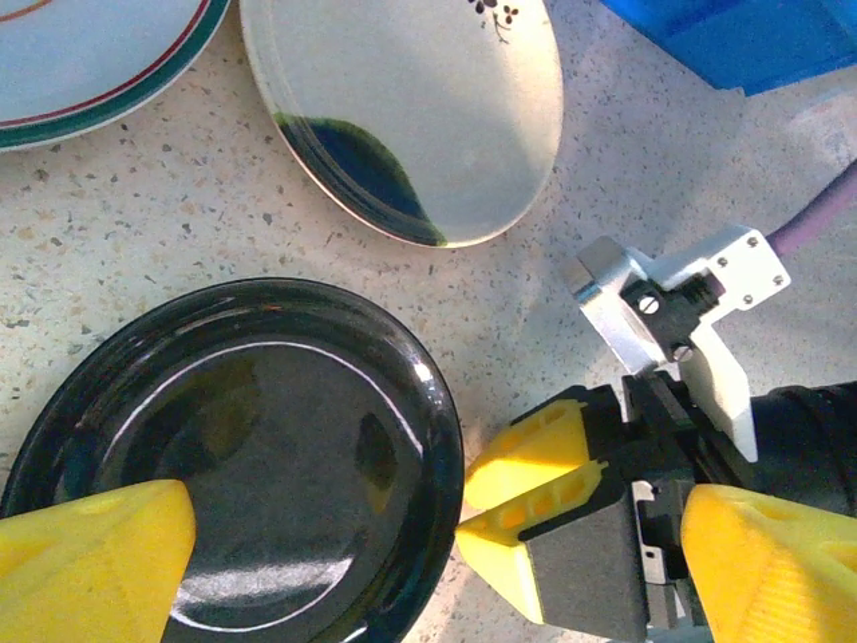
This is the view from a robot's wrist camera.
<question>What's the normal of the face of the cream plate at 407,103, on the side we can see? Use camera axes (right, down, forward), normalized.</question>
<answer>x=0.55, y=-0.03, z=-0.83</answer>
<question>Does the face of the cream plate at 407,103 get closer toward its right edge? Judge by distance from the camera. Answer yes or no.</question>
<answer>no</answer>
